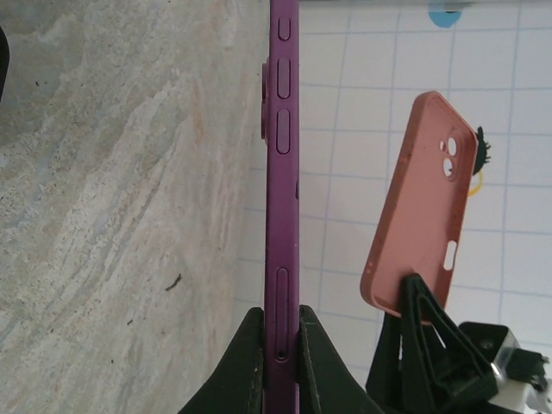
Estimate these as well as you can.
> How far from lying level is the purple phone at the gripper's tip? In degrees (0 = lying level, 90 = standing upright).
6°
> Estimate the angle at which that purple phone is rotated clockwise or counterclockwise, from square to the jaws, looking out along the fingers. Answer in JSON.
{"direction": "clockwise", "degrees": 1}
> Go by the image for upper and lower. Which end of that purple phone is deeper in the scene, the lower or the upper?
upper
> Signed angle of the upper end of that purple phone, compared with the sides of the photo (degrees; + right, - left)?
0
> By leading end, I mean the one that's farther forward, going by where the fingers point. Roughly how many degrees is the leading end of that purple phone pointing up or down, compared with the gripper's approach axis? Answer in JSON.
{"direction": "up", "degrees": 55}
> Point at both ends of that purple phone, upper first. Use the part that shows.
(283, 0) and (281, 413)
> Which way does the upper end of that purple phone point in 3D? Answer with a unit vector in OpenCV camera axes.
x=0.01, y=-0.99, z=0.13
